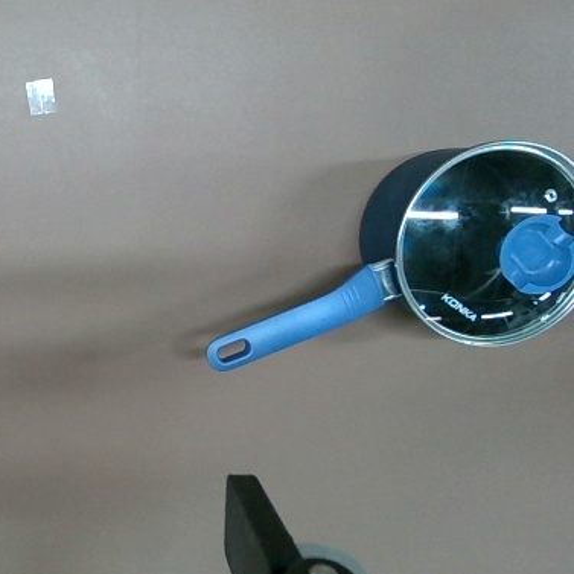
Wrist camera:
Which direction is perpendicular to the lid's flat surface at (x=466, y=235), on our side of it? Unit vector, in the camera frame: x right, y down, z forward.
[0.36, 0.21, -0.91]

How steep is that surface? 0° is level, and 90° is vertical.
3 deg

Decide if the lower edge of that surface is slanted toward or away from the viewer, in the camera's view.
away from the viewer

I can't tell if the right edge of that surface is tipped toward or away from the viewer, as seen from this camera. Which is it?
away from the viewer

